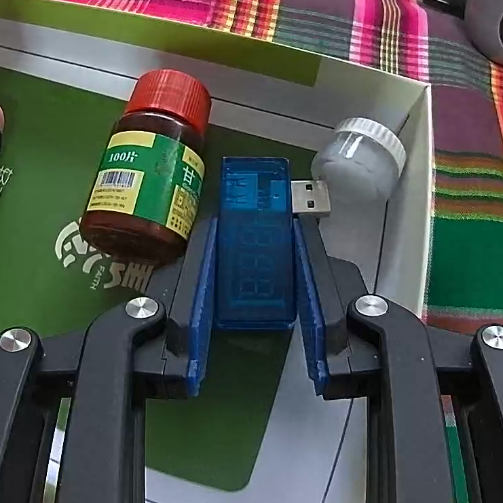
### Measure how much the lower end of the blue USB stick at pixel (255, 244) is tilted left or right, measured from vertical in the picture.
1° left

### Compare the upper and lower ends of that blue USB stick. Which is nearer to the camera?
lower

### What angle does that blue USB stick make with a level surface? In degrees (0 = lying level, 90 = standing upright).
2°

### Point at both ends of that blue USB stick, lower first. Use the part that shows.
(253, 330) and (257, 157)

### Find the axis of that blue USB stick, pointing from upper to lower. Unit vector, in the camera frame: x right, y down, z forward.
(-0.02, 0.95, -0.30)

